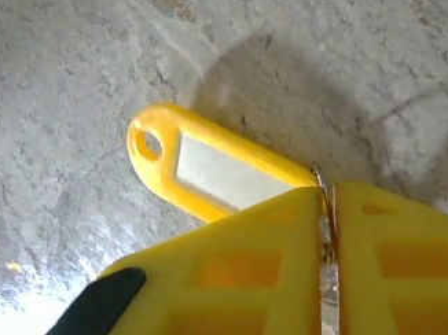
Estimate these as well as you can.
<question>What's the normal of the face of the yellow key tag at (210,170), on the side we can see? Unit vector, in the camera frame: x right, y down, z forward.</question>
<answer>(-0.57, 0.24, -0.78)</answer>
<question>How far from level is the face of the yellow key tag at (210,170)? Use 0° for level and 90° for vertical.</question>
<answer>3°</answer>
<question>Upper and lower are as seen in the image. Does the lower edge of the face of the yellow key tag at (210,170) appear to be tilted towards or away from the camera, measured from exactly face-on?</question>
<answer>away from the camera</answer>
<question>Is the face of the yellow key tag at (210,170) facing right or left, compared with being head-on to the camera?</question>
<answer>left</answer>
